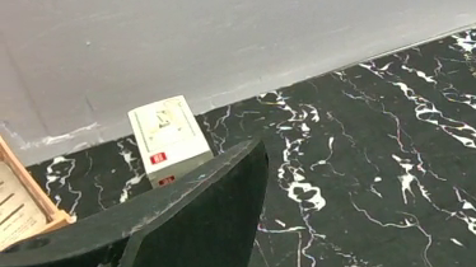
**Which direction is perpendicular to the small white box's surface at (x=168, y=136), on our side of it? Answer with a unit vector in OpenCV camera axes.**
(-0.20, -0.80, -0.57)

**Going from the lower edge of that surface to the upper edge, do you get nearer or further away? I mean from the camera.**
further away

